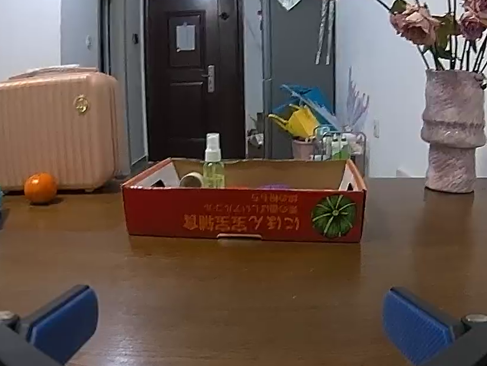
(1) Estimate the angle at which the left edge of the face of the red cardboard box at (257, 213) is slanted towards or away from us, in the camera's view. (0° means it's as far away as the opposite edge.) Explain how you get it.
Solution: Normal (right, down, forward): x=-0.14, y=0.27, z=-0.95
Result: 7 degrees away from us
